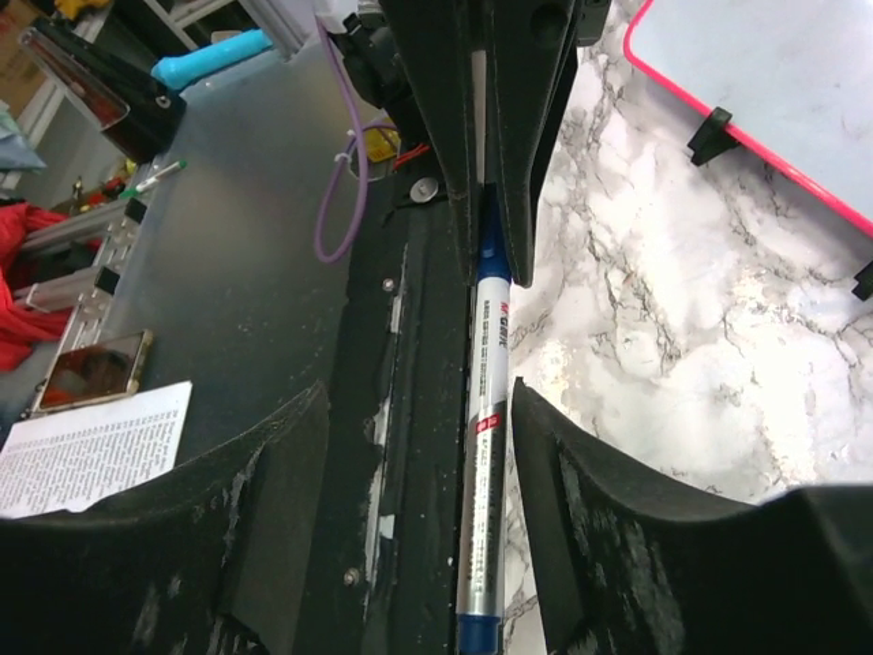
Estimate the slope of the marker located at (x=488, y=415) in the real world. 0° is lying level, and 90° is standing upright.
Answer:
2 degrees.
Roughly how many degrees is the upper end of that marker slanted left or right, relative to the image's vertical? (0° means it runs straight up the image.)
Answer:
2 degrees right.
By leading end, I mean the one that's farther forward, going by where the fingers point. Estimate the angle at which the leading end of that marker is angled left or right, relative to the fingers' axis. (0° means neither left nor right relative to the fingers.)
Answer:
5 degrees right.
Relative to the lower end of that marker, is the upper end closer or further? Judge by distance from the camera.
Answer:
Further.
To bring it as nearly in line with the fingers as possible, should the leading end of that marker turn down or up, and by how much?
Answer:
Turn it 11 degrees down.
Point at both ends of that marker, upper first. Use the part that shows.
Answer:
(x=496, y=202) and (x=478, y=654)
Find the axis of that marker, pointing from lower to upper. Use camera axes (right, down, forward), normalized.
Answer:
x=0.08, y=-0.87, z=0.48
